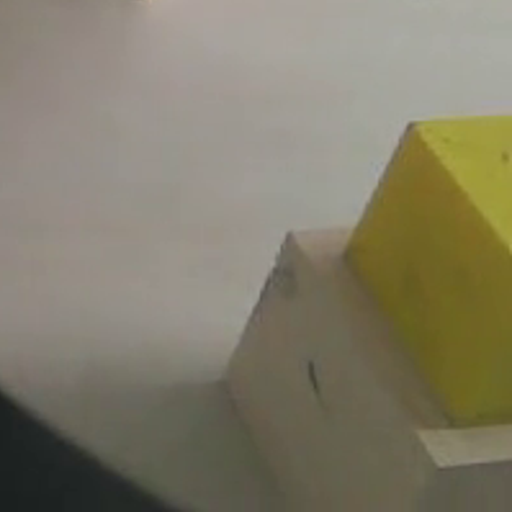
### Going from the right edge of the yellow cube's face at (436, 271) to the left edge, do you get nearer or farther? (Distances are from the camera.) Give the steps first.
Normal (right, down, forward): (-0.87, 0.11, -0.47)
Result: Farther

